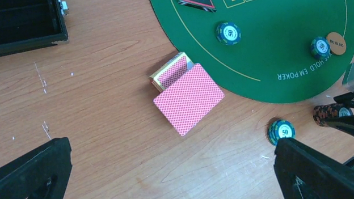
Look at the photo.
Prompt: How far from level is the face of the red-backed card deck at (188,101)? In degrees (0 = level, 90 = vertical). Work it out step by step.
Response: Normal (right, down, forward): (0.33, -0.06, -0.94)
Up: (0.28, -0.10, -0.95)
Result: 3 degrees.

